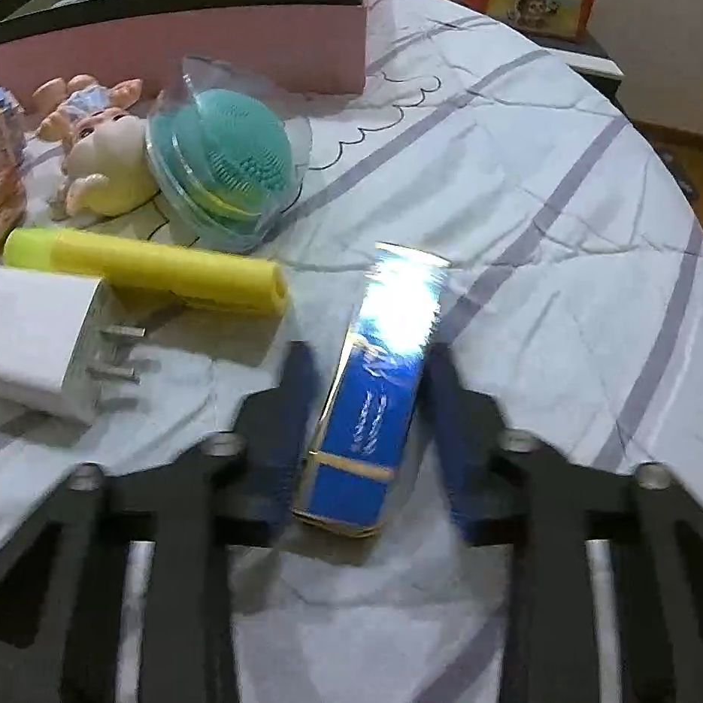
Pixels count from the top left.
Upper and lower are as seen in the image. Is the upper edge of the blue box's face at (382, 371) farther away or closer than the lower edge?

Farther away

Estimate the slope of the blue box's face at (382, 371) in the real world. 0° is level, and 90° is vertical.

3°

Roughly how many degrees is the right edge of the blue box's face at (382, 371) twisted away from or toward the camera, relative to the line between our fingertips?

Away by 3°

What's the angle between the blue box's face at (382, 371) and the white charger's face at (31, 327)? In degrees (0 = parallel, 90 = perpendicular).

2°

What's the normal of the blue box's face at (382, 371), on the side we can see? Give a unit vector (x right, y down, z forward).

(0.02, -0.44, -0.90)

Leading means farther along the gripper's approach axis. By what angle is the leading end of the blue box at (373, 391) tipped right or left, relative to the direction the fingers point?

Right by 19°

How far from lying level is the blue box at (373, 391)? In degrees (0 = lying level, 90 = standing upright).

3°

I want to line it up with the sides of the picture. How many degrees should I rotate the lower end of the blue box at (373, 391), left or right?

Turn it right by 16°

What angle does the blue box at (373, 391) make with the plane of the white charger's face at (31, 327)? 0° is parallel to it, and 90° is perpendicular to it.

3°

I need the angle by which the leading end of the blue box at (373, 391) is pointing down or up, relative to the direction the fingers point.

Up by 35°

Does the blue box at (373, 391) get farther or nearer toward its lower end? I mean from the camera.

Nearer

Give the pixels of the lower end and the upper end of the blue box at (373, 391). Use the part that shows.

(331, 530) and (413, 249)

